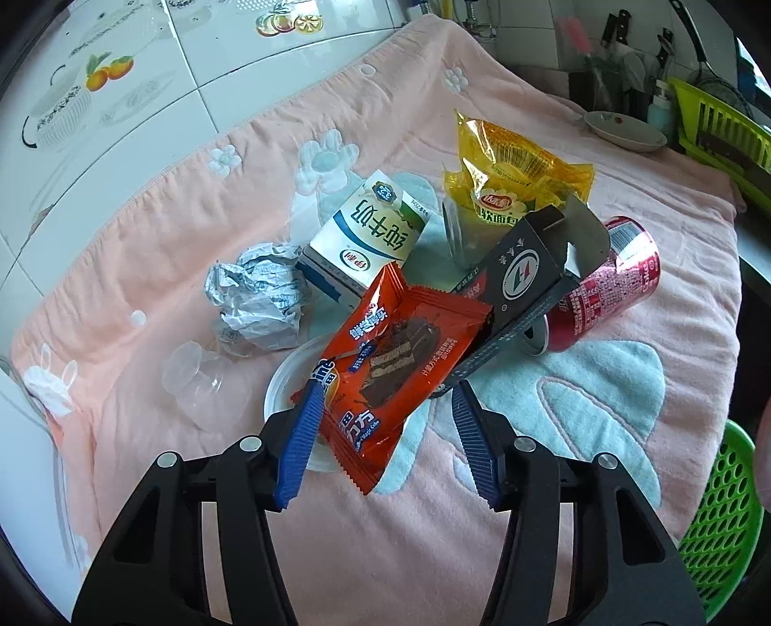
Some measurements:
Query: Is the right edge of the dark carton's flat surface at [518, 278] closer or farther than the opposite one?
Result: Closer.
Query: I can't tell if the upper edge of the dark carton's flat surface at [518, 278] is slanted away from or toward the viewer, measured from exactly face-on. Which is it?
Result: Away.
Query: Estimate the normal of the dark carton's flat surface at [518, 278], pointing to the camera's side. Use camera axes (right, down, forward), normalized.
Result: [-0.85, -0.29, -0.44]
